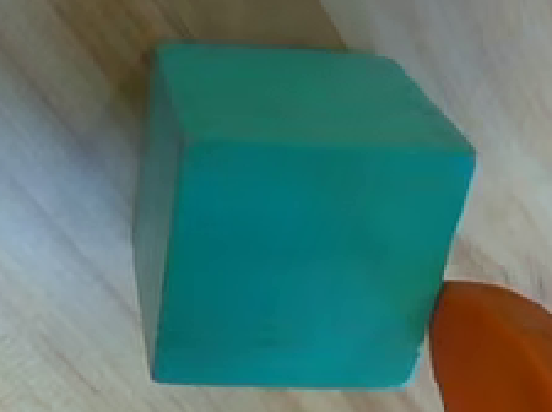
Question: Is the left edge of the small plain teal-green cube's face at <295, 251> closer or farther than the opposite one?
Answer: closer

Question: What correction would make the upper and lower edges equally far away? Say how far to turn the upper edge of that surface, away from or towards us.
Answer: turn it away from us by 31 degrees

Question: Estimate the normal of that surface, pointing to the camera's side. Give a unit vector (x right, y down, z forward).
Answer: [0.18, 0.46, -0.87]

